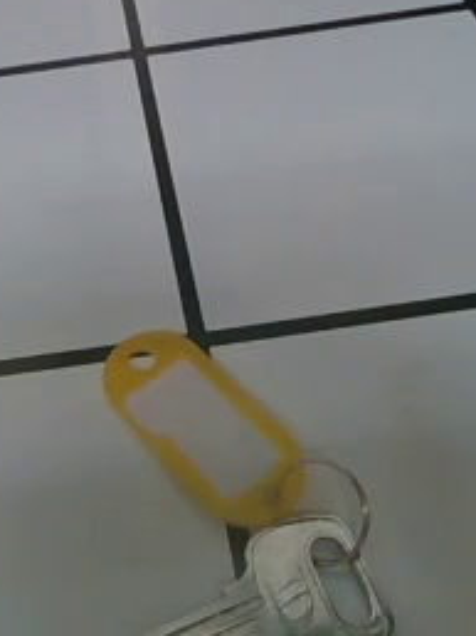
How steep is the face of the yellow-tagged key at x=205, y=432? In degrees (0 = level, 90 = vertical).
1 degree
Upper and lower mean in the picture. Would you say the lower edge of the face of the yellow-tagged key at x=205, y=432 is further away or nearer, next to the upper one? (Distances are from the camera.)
nearer
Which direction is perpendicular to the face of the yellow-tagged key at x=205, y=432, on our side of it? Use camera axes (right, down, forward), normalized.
[-0.02, -0.58, -0.82]
